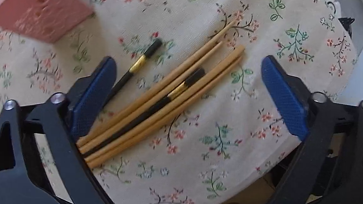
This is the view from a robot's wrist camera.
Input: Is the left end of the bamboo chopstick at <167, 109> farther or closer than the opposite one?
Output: Farther
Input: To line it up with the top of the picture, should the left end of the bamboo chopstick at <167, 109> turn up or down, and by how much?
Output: Turn it 36° up
